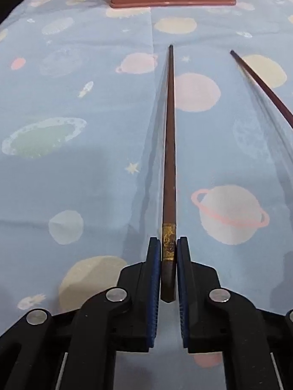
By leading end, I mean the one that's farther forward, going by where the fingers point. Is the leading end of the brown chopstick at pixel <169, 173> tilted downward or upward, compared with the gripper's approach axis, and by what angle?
upward by 35°

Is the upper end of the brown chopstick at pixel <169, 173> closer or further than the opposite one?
further

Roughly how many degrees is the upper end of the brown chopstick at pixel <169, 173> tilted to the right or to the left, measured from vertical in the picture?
to the right by 1°

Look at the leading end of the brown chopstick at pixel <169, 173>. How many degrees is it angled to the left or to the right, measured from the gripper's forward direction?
to the right by 1°

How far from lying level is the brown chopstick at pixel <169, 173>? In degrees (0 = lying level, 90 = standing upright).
12°

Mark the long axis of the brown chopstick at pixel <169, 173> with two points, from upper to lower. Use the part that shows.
<171, 45> and <168, 302>

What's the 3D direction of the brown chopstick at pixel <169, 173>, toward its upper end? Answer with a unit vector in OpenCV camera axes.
[0.06, -0.81, 0.58]

